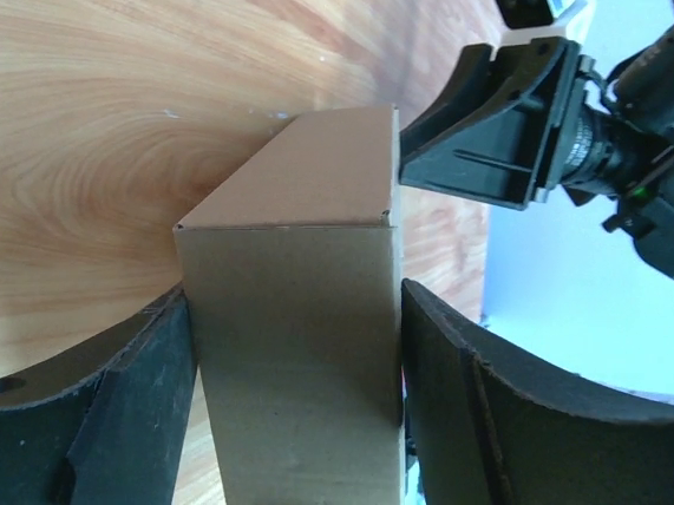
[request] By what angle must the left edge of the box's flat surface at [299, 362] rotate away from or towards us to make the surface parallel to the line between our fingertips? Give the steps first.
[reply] Normal (right, down, forward): x=-0.09, y=0.37, z=-0.92
Line between the fingertips: x=1.00, y=0.01, z=0.08
Result: Turn it 9° towards us.
